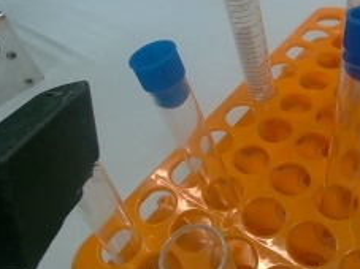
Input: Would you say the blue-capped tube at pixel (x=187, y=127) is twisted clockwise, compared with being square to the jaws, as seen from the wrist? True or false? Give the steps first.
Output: Ends: lower (x=228, y=210); upper (x=147, y=44)
Axis, upper to lower (right, down, forward): x=0.31, y=0.60, z=0.74
Fingers: x=0.12, y=-0.41, z=0.91
Result: False
